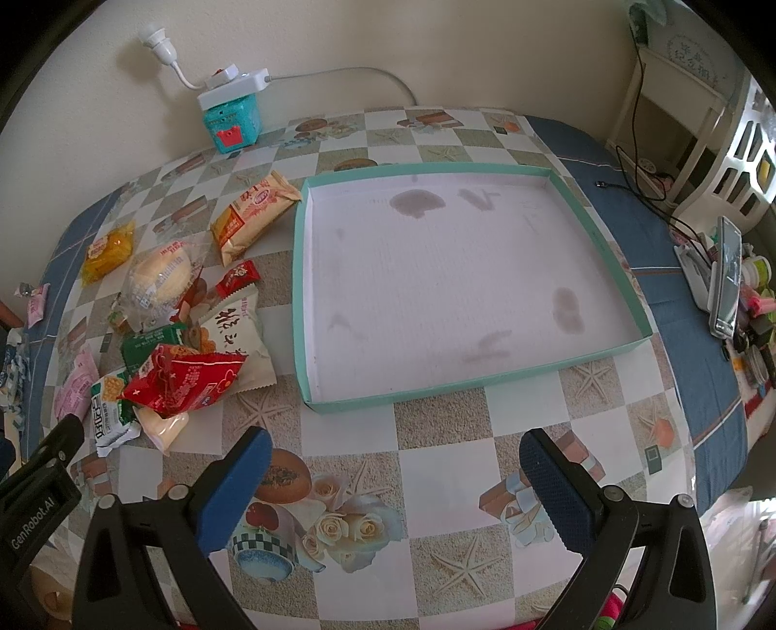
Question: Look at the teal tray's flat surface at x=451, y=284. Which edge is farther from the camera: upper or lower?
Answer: Upper

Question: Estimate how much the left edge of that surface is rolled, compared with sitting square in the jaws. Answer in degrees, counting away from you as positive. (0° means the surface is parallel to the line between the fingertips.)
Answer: 1

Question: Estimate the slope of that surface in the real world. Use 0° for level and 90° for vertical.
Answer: 0 degrees

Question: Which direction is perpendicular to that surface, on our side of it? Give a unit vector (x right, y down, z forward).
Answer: [-0.03, -0.48, -0.88]

